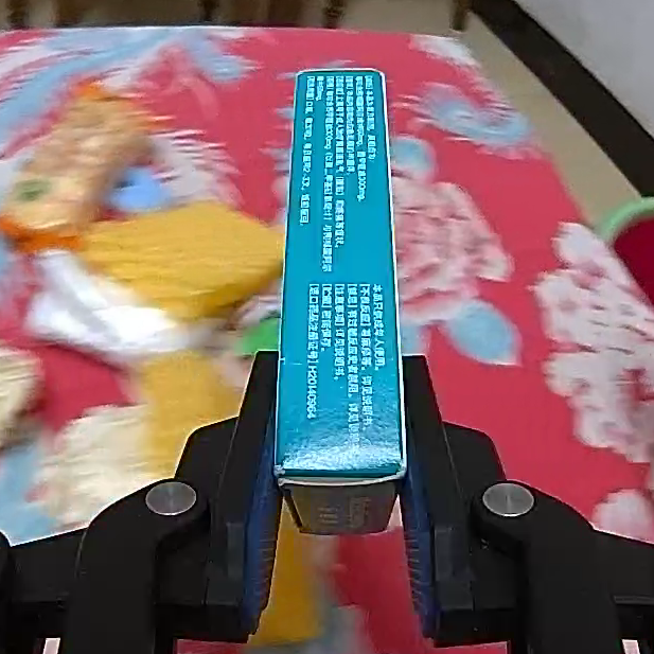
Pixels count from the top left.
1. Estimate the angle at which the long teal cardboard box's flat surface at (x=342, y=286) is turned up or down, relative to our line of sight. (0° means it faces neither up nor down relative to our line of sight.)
31 degrees up.
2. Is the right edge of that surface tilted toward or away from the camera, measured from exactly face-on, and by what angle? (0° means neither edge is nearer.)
3 degrees toward the camera.
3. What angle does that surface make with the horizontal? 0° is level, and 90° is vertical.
18 degrees.
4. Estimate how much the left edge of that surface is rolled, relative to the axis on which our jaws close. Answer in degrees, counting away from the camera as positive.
3
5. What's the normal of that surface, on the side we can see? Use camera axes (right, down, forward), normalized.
x=-0.07, y=-0.46, z=-0.89
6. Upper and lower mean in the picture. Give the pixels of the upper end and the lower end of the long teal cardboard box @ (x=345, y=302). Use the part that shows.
(x=338, y=68) and (x=351, y=534)
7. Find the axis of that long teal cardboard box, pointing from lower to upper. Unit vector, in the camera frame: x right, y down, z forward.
x=-0.01, y=-0.89, z=0.46
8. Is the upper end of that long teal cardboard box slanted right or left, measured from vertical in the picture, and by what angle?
2 degrees left.
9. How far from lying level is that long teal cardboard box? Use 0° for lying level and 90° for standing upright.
9 degrees.
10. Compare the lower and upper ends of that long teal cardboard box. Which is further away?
The upper end.
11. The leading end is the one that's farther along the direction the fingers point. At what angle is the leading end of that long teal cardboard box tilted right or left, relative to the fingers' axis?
2 degrees left.
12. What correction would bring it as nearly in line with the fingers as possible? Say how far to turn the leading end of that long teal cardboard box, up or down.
Turn it 36 degrees down.
